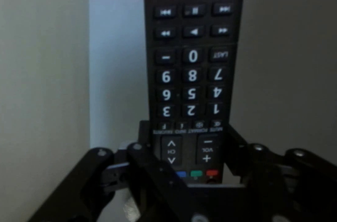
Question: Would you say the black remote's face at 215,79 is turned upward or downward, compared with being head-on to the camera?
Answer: down

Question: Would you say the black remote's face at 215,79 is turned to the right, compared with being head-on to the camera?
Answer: yes

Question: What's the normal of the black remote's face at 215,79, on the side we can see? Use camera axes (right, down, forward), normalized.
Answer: (0.09, 0.36, -0.93)

